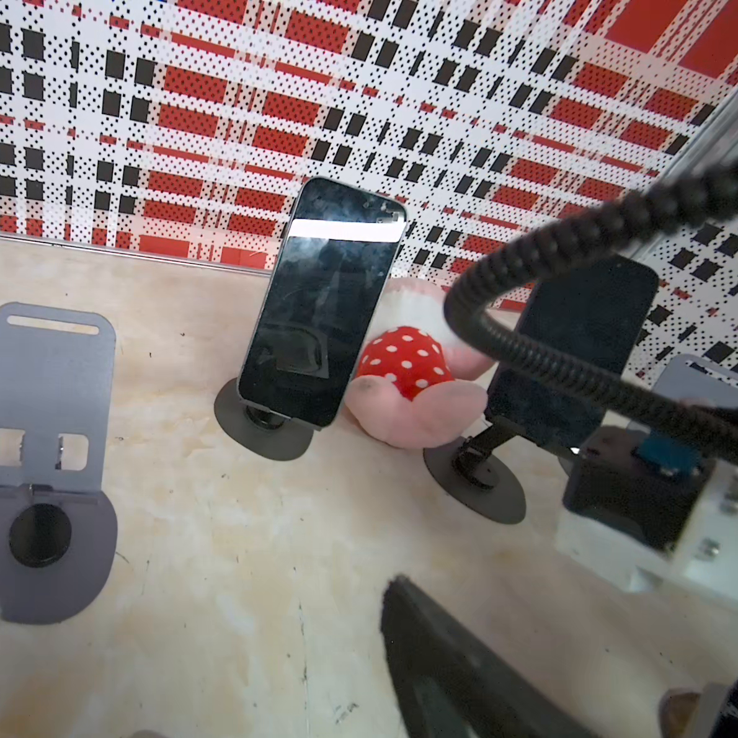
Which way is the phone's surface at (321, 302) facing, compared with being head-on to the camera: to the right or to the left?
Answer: to the right
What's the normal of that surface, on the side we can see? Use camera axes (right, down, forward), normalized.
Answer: [0.31, 0.13, -0.94]
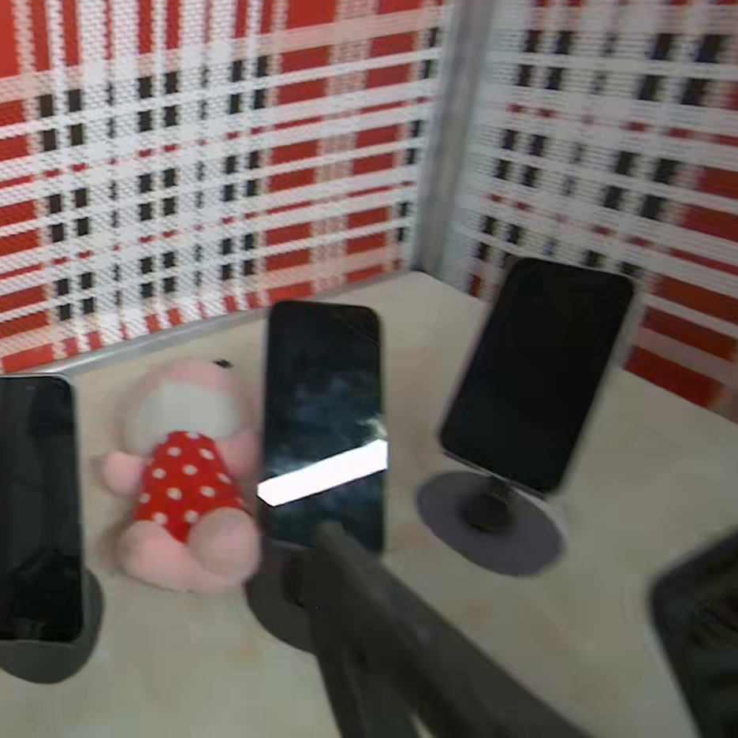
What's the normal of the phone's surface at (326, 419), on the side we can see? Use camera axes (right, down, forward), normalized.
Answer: [0.23, -0.14, -0.96]
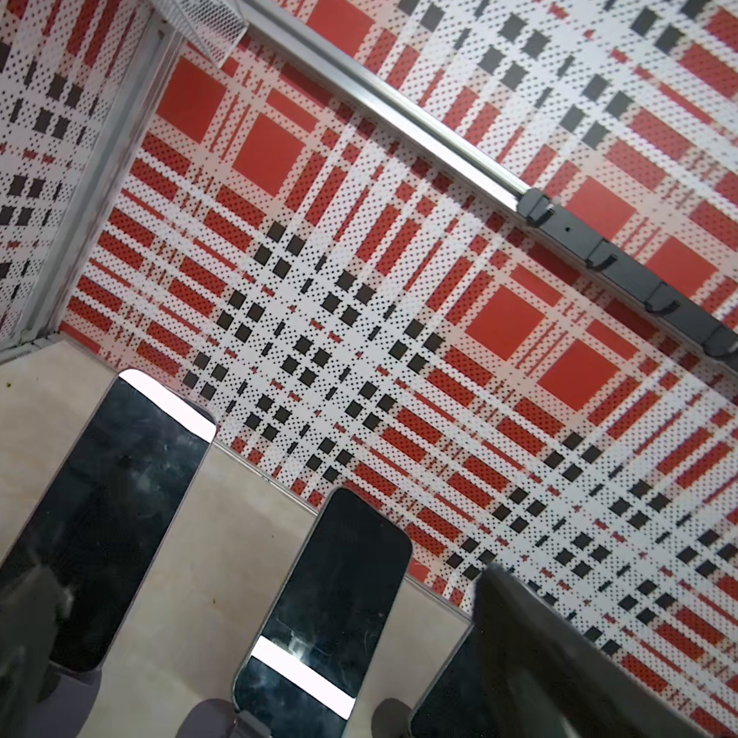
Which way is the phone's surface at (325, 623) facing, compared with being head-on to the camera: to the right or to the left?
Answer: to the right
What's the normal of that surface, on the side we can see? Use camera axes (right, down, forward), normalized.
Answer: [0.42, -0.42, -0.81]
